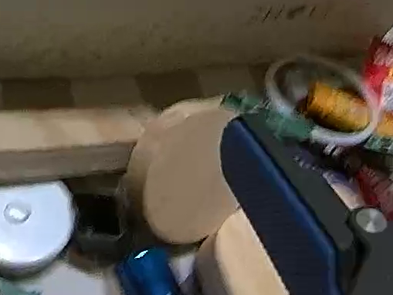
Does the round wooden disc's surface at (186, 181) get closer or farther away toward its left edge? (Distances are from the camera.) closer
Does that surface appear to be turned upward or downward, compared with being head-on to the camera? down
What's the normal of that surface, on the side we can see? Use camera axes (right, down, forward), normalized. x=0.62, y=0.22, z=-0.75
